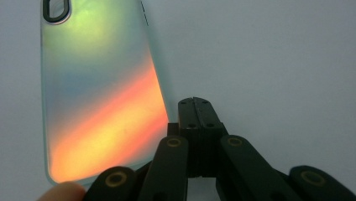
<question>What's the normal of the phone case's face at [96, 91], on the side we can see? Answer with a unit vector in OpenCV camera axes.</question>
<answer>x=-0.01, y=-0.31, z=-0.95</answer>
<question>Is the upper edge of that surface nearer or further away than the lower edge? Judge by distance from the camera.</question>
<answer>Further away</answer>
